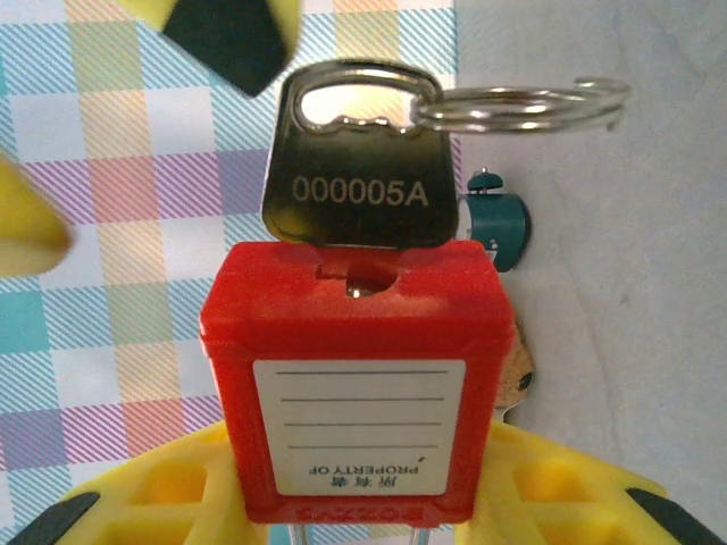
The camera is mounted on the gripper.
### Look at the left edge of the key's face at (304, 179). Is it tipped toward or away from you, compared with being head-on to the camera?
Away.

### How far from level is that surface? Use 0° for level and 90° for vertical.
71°.

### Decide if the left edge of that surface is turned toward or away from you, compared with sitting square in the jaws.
Away.

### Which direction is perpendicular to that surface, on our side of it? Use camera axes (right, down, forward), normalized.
x=-0.23, y=0.13, z=-0.96

